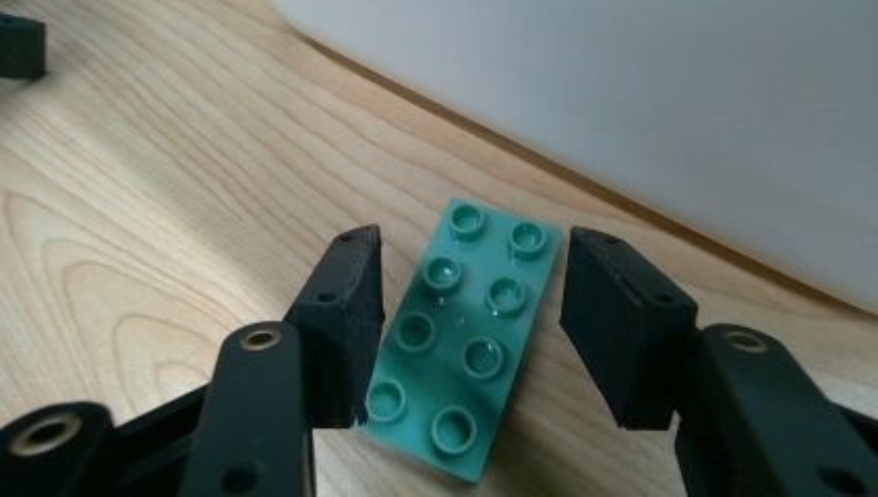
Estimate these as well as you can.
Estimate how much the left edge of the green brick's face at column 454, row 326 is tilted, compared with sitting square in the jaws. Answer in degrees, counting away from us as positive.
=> 3
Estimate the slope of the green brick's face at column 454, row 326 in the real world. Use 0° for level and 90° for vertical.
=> 4 degrees
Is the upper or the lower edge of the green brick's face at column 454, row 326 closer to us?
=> the lower edge
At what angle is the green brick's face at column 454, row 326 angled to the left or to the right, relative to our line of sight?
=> to the left by 1 degree
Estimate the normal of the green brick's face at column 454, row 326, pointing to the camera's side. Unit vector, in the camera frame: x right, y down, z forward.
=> (-0.04, -0.45, -0.89)
